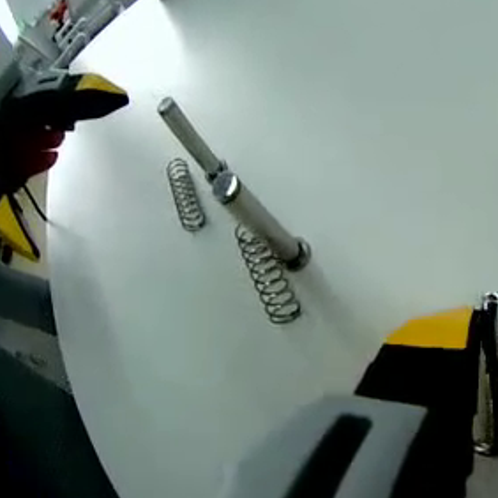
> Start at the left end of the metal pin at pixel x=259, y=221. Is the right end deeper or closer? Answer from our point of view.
deeper
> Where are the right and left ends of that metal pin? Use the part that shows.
x=305, y=263 and x=216, y=175
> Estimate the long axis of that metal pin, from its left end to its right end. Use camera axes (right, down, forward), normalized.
[0.55, 0.41, 0.72]
